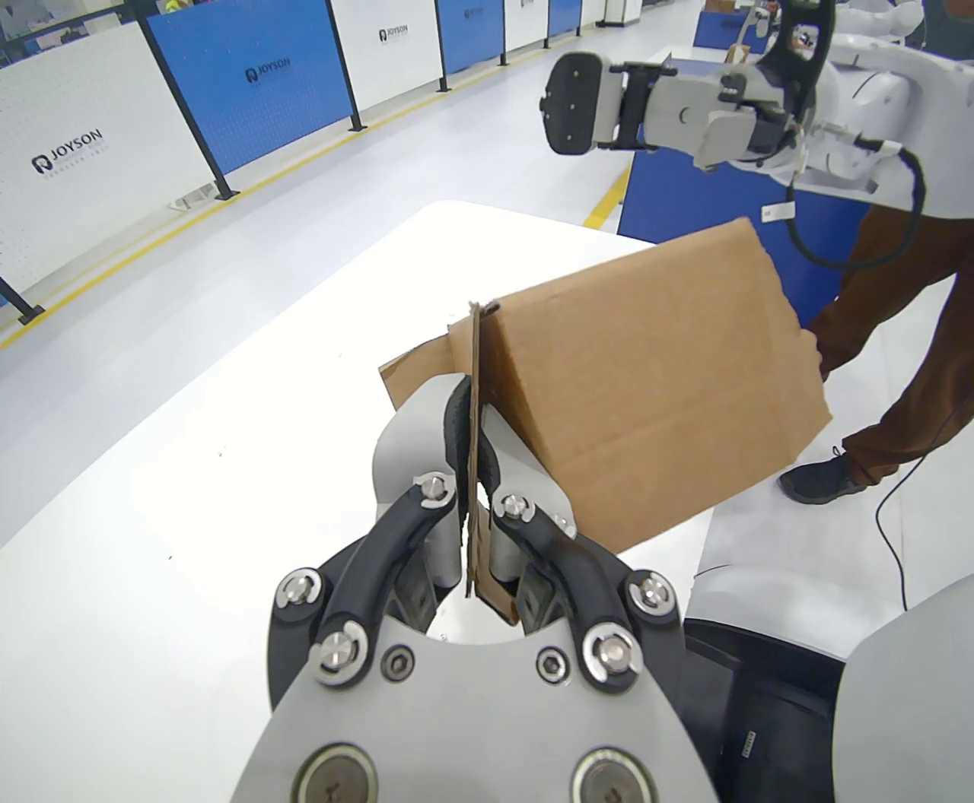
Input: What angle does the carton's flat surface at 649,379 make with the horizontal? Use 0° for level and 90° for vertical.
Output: 47 deg
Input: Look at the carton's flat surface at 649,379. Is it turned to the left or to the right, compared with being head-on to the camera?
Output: right
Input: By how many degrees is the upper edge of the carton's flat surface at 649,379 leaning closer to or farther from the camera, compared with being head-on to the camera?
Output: 5 deg closer
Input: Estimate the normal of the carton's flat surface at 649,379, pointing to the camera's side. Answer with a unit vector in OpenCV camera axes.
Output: x=0.25, y=0.11, z=-0.96
